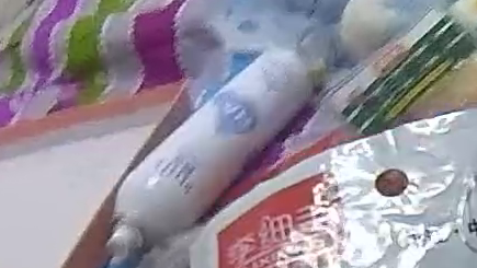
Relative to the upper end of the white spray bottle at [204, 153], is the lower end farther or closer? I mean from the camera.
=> Closer.
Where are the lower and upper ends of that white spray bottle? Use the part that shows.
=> [111, 255] and [303, 55]
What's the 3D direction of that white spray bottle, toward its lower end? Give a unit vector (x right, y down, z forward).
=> x=-0.52, y=0.54, z=-0.66
